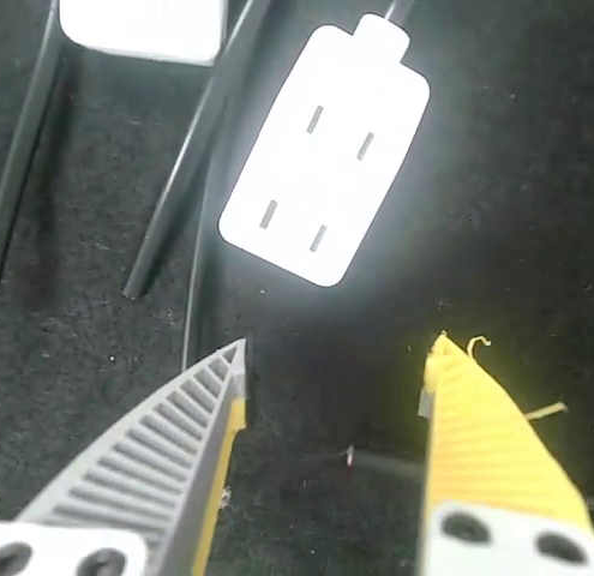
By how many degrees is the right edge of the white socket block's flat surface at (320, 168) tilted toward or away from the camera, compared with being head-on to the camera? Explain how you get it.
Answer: Normal (right, down, forward): x=0.05, y=0.25, z=-0.97
Result: 6 degrees away from the camera
